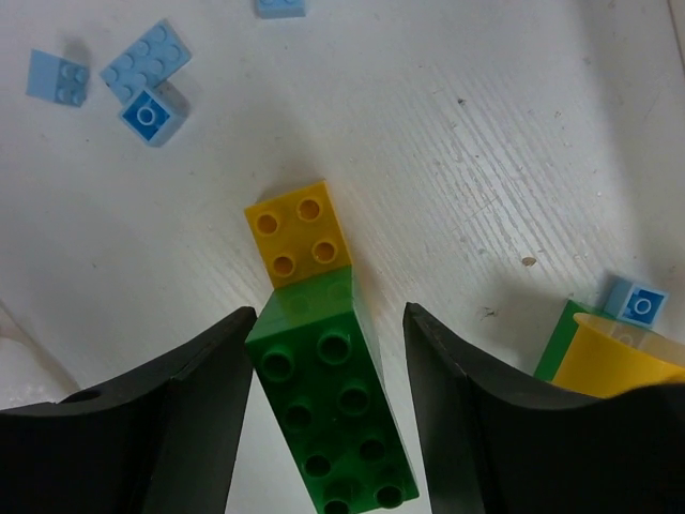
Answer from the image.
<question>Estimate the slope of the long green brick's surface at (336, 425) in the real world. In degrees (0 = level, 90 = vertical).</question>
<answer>2°</answer>
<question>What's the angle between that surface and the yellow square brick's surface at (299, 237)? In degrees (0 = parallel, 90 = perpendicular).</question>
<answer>3°</answer>
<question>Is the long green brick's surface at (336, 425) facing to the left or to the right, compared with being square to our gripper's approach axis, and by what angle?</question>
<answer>1° right</answer>
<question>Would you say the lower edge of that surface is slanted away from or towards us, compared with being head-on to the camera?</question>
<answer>away</answer>
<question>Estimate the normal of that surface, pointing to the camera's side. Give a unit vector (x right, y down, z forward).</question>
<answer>[0.01, 0.20, -0.98]</answer>
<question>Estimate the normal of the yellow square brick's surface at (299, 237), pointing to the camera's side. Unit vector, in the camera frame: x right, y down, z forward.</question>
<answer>[-0.02, 0.16, -0.99]</answer>
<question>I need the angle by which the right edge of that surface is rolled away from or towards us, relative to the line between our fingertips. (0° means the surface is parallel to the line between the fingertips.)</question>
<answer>1° towards</answer>
